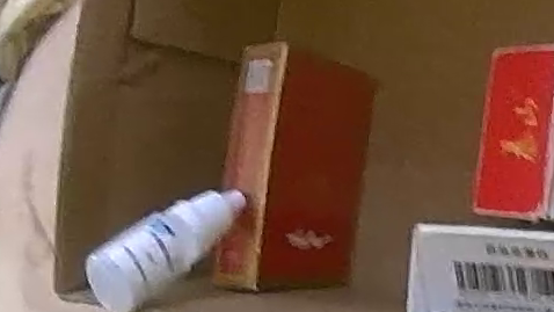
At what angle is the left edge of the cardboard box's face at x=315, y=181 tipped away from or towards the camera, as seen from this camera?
35 deg towards the camera
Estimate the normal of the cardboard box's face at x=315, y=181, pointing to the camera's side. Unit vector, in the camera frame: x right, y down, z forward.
[0.53, -0.09, -0.84]
